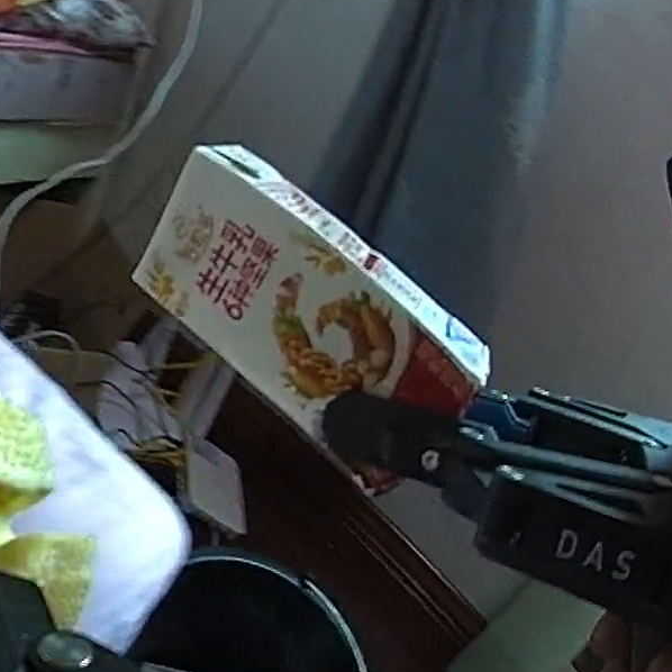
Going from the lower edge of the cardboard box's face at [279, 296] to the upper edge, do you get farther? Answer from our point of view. no
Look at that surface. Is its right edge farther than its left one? no
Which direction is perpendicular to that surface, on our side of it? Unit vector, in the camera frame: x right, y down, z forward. (-0.19, 0.25, -0.95)
